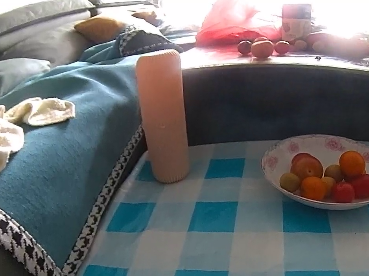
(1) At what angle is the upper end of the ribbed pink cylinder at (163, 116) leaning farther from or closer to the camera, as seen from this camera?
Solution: 19° closer to the camera
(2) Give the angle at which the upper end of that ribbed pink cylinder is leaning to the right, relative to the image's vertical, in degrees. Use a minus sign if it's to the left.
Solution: -8
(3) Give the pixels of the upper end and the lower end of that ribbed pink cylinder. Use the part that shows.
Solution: (156, 51) and (175, 182)
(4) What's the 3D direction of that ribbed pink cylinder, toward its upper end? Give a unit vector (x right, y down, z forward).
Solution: x=-0.15, y=-0.91, z=-0.40
